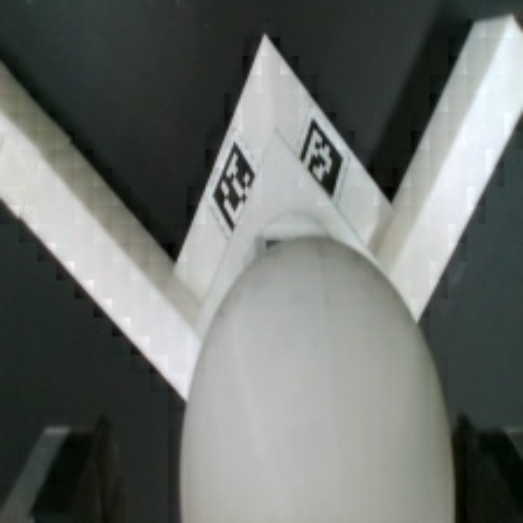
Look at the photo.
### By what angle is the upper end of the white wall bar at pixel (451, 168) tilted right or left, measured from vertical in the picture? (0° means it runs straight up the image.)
23 deg right

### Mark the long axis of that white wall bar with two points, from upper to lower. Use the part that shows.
(513, 18) and (397, 295)

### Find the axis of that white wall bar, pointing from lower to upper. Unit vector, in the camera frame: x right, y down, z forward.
x=0.55, y=-0.82, z=-0.17

